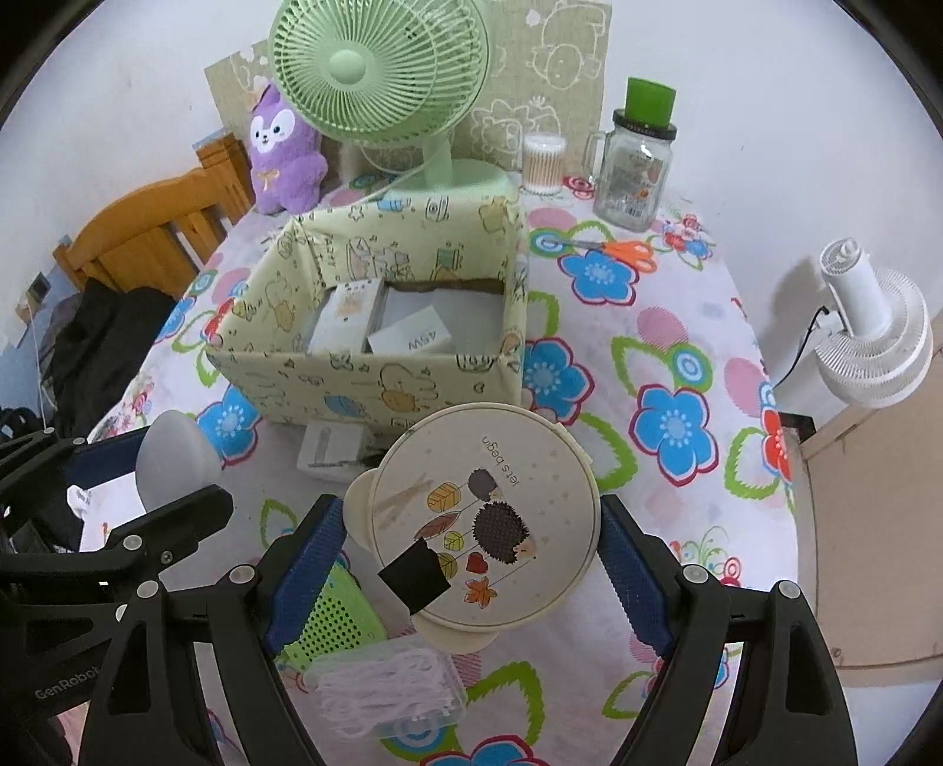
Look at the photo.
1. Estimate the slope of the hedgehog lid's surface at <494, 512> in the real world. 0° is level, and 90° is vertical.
9°
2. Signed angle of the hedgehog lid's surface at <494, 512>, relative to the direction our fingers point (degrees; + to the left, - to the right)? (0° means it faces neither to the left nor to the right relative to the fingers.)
8
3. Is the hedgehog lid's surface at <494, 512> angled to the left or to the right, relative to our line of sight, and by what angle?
3° to the left
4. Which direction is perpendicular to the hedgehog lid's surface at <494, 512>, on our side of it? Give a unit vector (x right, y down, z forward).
x=-0.11, y=-0.39, z=-0.91
